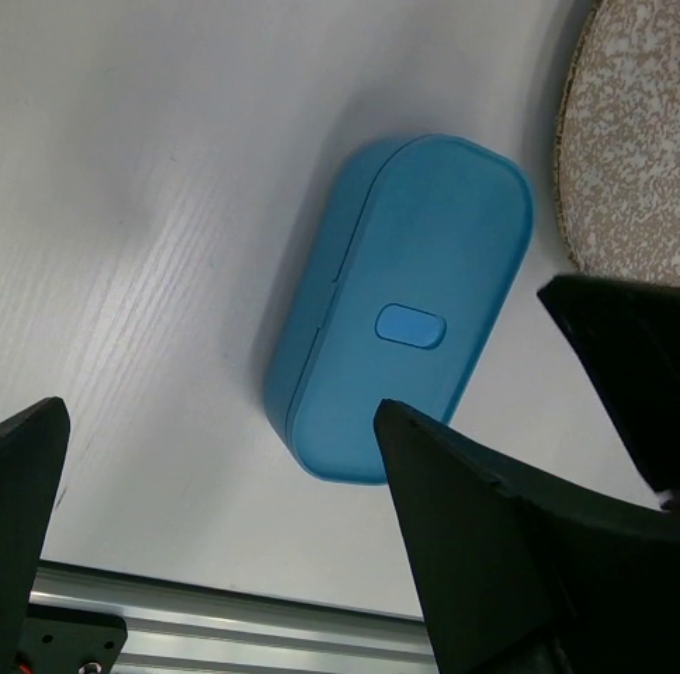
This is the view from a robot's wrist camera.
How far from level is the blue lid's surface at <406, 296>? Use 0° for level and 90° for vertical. 1 degree.
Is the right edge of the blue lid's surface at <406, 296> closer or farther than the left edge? Farther.
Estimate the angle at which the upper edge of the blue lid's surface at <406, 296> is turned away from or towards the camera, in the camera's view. Towards by 19 degrees.
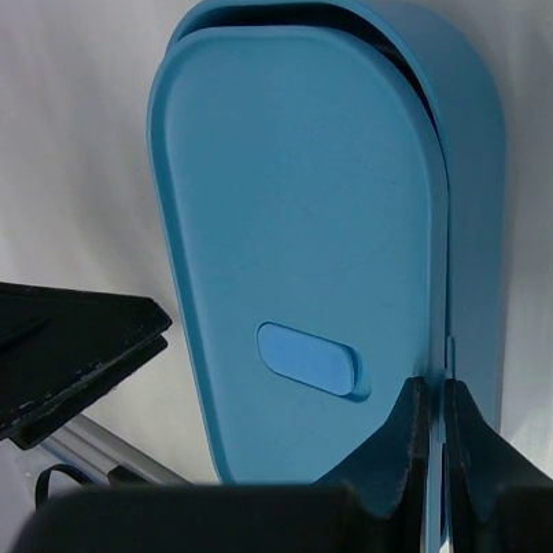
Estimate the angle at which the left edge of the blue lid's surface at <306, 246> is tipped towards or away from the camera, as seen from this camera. Away by 44 degrees.
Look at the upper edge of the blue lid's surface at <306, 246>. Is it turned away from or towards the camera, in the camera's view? Towards.
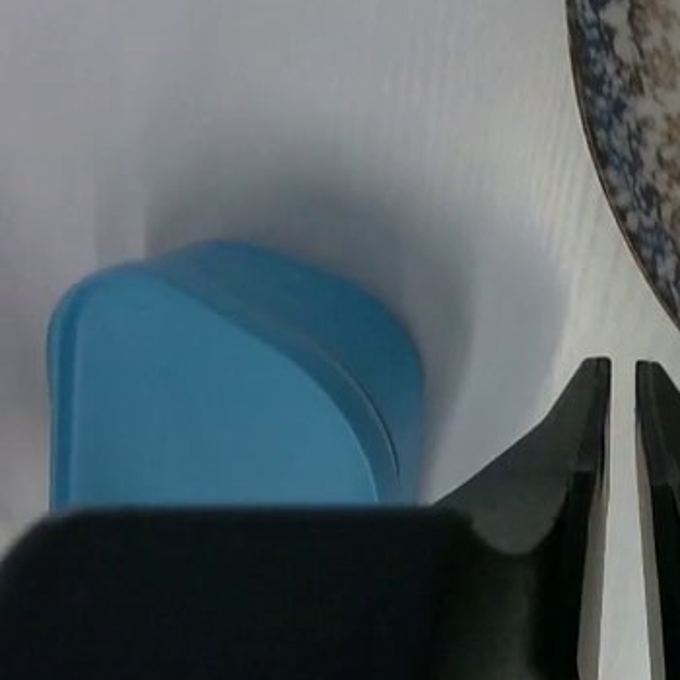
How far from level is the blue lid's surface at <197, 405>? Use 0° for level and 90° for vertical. 2 degrees.
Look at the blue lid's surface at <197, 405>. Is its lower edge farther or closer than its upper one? Farther.
